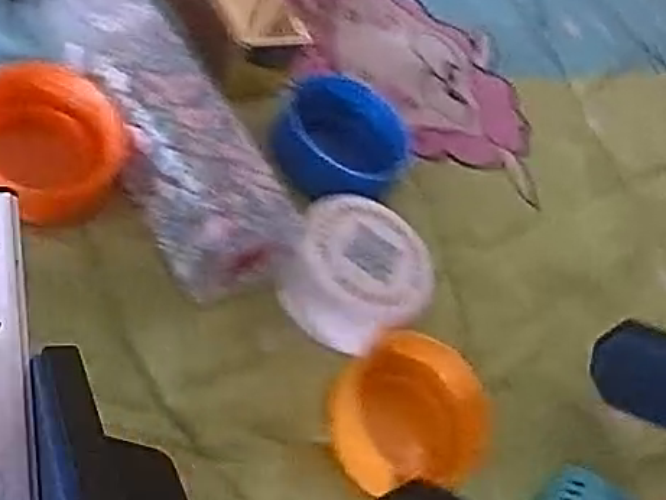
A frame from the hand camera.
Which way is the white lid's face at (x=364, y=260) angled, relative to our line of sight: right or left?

Right

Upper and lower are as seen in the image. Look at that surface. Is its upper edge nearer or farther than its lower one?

Farther

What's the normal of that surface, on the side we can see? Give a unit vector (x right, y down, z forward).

[0.42, -0.55, -0.72]

